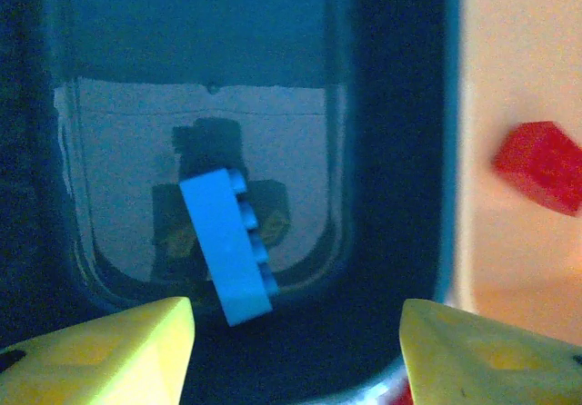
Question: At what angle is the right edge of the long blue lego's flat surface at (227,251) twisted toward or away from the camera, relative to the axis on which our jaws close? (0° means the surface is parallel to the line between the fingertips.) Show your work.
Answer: Normal (right, down, forward): [0.21, 0.15, -0.97]
Line between the fingertips: [1.00, 0.00, -0.02]
Result: Away from the camera by 13 degrees.

